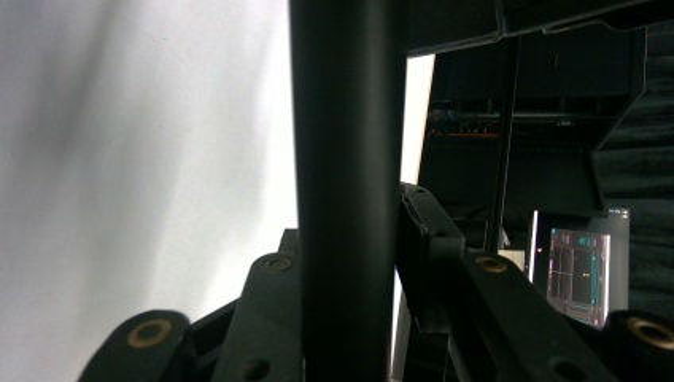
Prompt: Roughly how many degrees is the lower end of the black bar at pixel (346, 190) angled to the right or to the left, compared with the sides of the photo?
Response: left by 1°

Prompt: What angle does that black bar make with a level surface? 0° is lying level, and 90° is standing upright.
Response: 2°

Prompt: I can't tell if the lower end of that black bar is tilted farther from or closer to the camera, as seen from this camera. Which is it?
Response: farther

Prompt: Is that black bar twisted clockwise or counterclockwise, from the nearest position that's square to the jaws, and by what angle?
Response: 0°

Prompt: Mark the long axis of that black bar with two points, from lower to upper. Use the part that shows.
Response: (343, 381) and (350, 0)

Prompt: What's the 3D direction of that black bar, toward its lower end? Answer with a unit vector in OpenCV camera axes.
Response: x=-0.01, y=0.96, z=0.27

